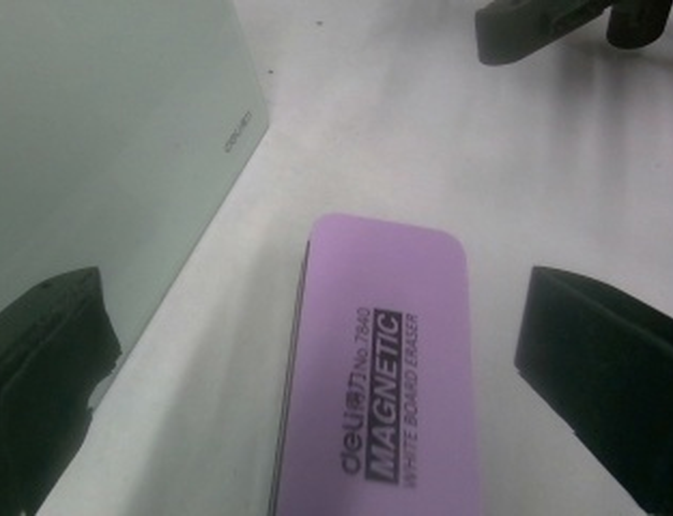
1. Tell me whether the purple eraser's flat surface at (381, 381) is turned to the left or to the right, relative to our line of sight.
Right.
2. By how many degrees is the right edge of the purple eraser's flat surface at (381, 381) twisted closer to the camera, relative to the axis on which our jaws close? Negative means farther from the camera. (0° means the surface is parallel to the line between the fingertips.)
-5
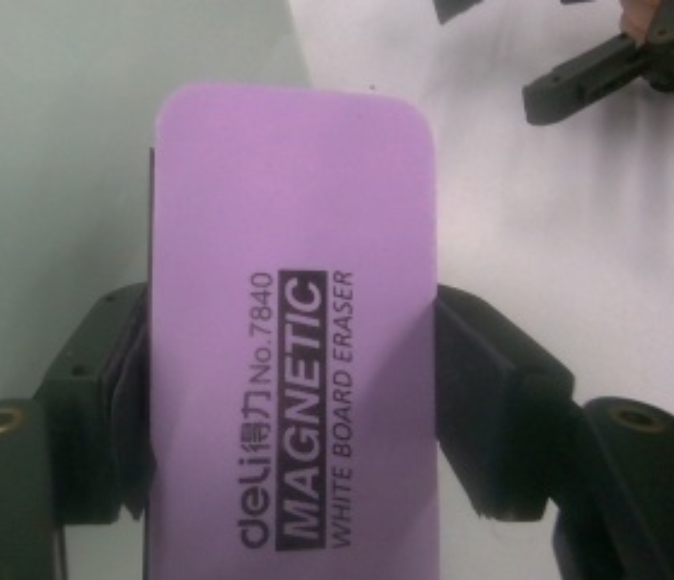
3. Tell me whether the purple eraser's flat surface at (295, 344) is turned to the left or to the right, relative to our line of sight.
Right.
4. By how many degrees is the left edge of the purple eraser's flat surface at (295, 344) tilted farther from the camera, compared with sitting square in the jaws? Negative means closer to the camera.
-7
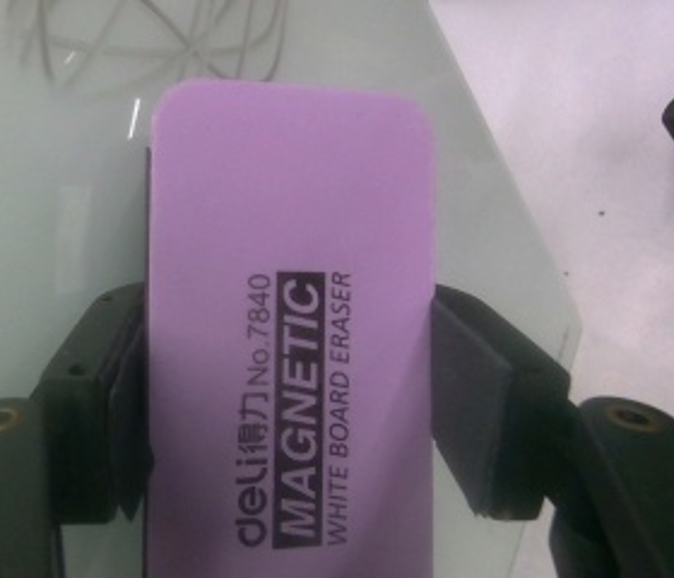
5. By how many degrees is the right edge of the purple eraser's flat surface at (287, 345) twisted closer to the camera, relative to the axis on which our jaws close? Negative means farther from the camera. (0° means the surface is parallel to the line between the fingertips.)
-7
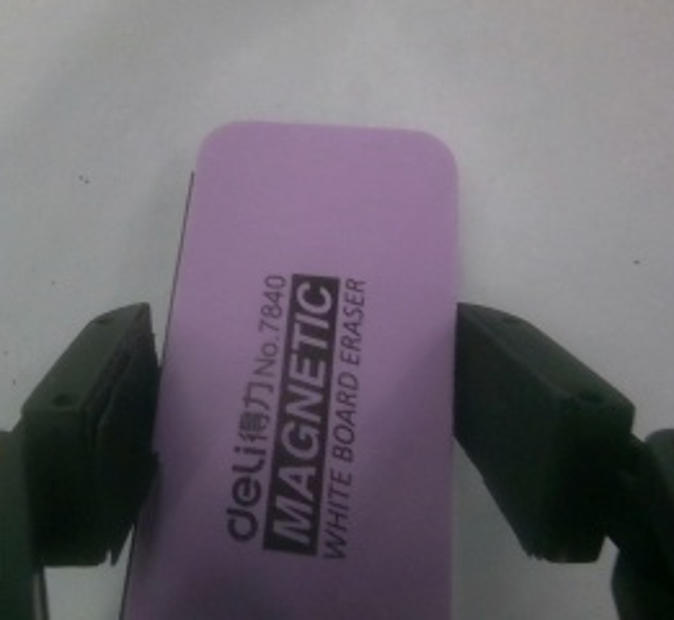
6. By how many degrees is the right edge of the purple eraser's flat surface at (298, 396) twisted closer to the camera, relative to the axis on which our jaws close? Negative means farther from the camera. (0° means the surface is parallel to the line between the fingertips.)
2
